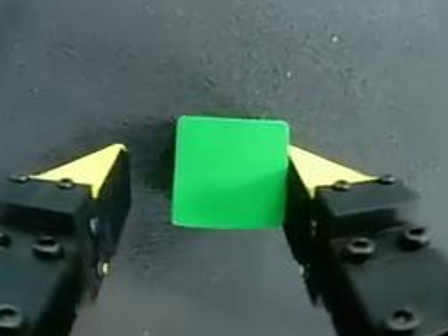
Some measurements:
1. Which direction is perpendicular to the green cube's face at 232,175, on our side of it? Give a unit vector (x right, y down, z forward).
[0.06, -0.03, -1.00]
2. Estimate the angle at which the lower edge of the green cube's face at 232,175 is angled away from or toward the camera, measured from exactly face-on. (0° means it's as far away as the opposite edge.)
0 deg
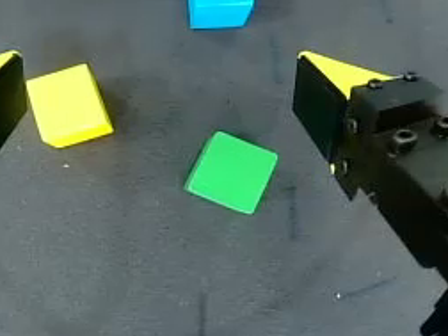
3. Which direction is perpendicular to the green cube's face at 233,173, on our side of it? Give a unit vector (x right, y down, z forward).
[0.16, -0.05, -0.99]
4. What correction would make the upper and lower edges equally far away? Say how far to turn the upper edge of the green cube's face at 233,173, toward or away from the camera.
Turn it toward the camera by 2 deg
